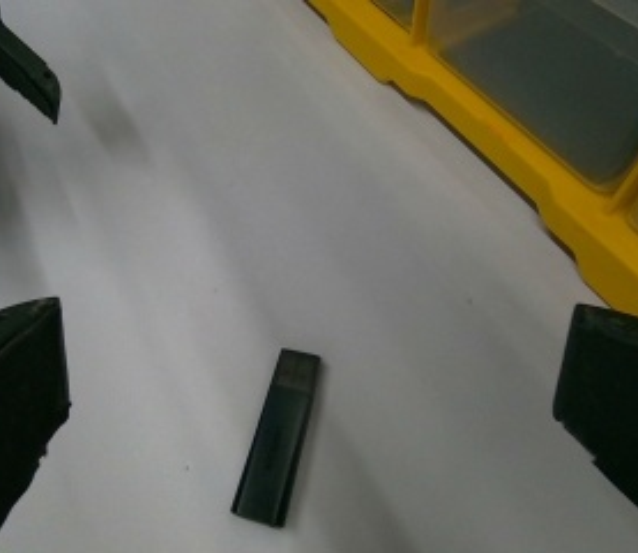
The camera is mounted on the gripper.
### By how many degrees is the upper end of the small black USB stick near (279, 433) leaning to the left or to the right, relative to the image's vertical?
right by 16 degrees

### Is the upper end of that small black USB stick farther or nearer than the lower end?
farther

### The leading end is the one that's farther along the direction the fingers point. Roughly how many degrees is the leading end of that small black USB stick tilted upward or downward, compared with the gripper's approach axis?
up by 42 degrees

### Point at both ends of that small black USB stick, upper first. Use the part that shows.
(302, 351) and (254, 522)

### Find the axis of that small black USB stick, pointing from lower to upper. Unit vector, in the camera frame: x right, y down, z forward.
(0.24, -0.83, 0.51)

